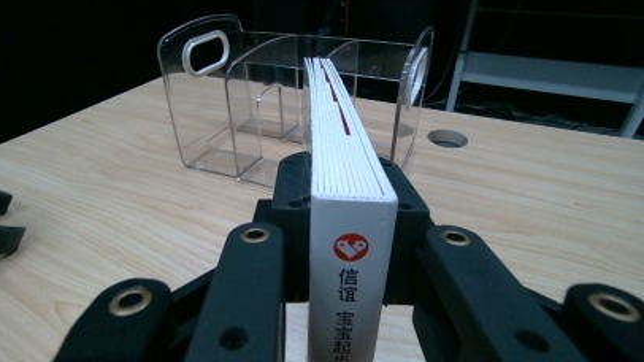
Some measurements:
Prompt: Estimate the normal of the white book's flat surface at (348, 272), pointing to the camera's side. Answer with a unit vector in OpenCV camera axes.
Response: [0.06, 0.42, -0.90]

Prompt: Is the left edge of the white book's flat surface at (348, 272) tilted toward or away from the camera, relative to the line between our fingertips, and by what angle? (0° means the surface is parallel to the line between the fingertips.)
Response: toward by 1°

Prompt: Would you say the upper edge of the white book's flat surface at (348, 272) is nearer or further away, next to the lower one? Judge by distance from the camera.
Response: nearer

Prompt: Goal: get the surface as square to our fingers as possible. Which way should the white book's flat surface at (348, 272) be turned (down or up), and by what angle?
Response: turn it up by 5°

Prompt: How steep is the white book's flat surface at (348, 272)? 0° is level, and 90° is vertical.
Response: 79°

